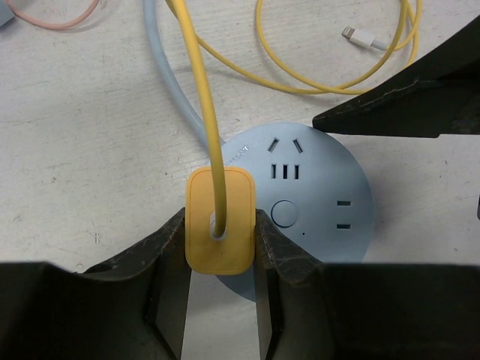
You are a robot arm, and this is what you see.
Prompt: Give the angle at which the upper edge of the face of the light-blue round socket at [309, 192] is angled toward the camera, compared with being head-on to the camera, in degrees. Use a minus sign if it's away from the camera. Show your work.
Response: Normal (right, down, forward): (0.04, -0.06, -1.00)
Result: -1

